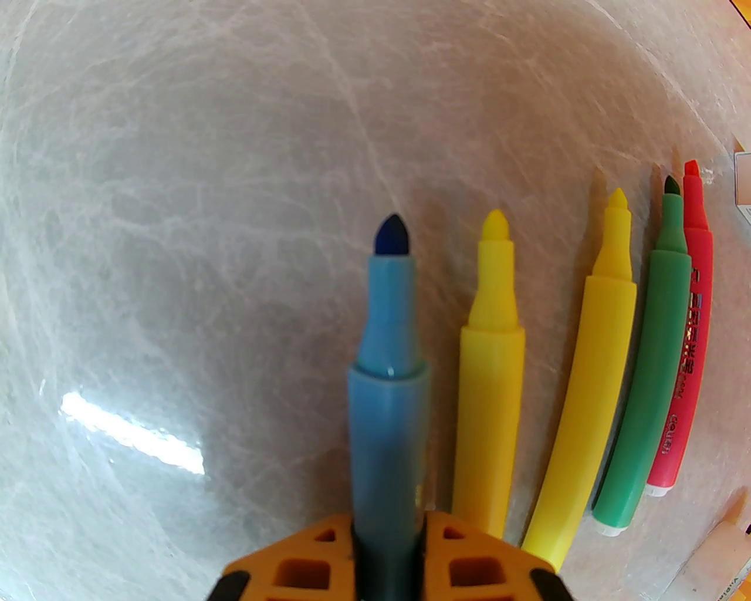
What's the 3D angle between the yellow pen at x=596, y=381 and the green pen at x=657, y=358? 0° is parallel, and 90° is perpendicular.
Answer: 0 degrees
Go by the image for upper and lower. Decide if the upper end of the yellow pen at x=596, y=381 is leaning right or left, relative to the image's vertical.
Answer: Right
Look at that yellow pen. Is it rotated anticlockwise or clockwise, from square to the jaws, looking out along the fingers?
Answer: Clockwise
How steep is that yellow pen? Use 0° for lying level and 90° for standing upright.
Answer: 1 degree
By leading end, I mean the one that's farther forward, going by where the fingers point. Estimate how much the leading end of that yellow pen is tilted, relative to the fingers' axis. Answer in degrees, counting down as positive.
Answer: -69
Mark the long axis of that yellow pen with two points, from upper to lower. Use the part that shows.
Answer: x=618, y=188 and x=536, y=565
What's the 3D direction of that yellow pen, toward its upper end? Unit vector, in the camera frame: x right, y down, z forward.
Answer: x=0.12, y=-0.99, z=-0.06
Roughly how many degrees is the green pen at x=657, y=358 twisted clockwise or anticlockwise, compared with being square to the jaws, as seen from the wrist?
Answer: Clockwise by 8 degrees
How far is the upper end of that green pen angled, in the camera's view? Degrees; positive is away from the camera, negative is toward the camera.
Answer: -6
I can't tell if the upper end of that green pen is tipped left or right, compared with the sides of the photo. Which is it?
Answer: Right
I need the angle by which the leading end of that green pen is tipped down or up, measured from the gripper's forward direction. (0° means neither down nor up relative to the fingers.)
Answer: Up by 69 degrees
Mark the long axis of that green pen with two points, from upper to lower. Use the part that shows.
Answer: x=670, y=176 and x=602, y=533
